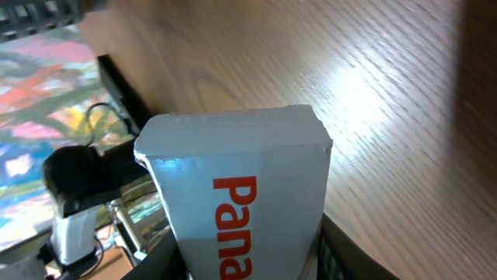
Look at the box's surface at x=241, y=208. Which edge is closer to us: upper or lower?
the upper edge
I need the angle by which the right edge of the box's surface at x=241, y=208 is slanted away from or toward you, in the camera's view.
3° away from me
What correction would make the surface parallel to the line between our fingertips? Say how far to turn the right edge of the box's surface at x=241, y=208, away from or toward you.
turn it 4° toward me
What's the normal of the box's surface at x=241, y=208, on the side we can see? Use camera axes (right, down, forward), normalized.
x=0.06, y=0.38, z=-0.92
